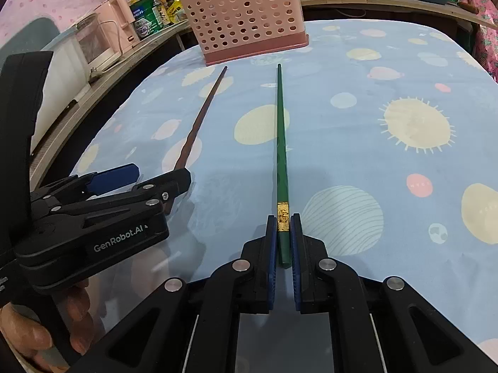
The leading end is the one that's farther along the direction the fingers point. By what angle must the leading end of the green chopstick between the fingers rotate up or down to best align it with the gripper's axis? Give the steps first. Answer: Ends: upper (279,63); lower (285,268)
Axis, lower to upper (right, down, forward): (0.07, -0.81, 0.58)
Fingers: (0.15, -0.33, 0.93)
Result: turn it down by 35°
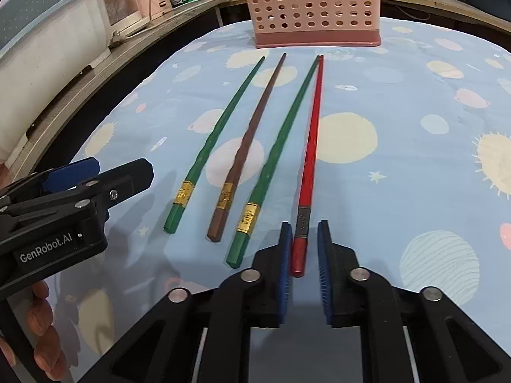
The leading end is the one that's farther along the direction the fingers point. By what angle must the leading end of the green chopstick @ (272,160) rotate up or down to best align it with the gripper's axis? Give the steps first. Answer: Ends: upper (318,55); lower (231,267)
Axis, lower to upper (right, down, forward): (0.34, -0.82, 0.47)
Fingers: (0.20, -0.33, 0.92)
Result: turn it down by 38°
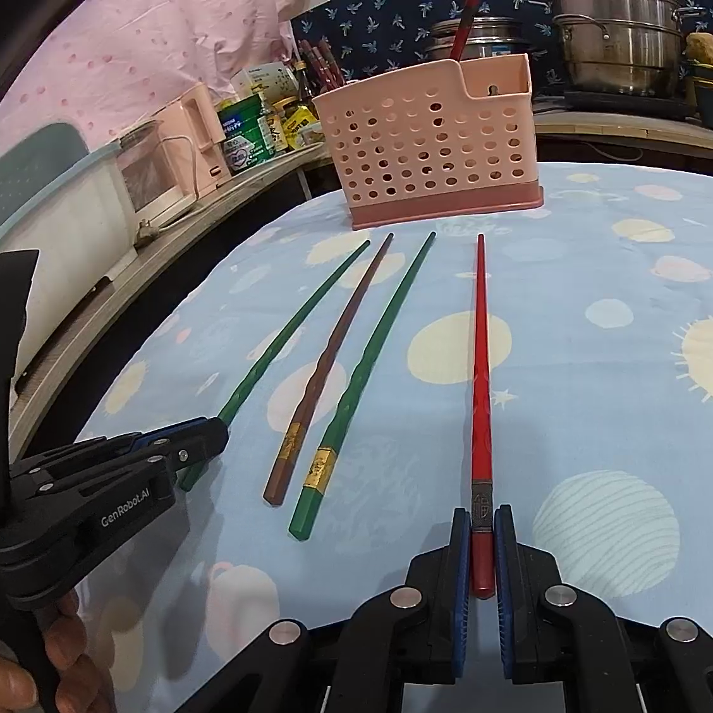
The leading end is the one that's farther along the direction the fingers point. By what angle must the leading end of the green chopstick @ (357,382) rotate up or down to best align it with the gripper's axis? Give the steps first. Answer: Ends: upper (434,232); lower (296,538)
Axis, lower to upper (right, down, forward): (0.33, -0.67, 0.67)
Fingers: (0.31, -0.09, 0.95)
Result: turn it down by 37°
